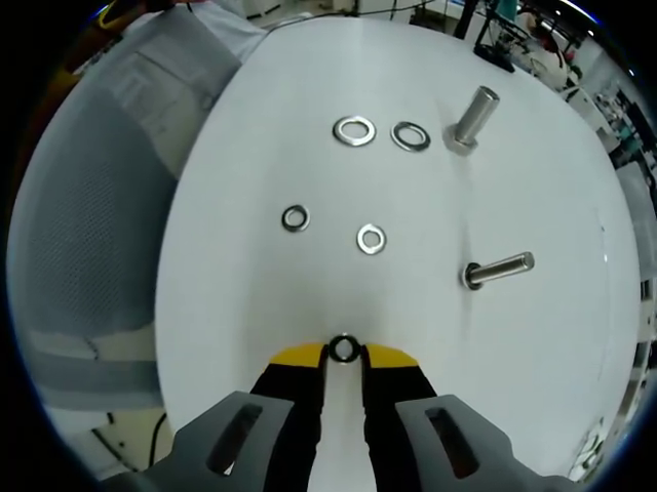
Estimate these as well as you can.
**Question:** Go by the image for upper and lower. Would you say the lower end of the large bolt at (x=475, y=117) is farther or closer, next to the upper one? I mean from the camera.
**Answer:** Farther.

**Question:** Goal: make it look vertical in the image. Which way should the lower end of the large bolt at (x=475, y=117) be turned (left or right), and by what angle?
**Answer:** Turn it 33 deg right.

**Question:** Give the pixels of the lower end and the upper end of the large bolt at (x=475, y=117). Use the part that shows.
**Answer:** (x=458, y=144) and (x=492, y=90)

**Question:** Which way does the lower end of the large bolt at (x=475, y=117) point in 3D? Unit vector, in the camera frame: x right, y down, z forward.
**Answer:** [0.02, 0.28, 0.96]

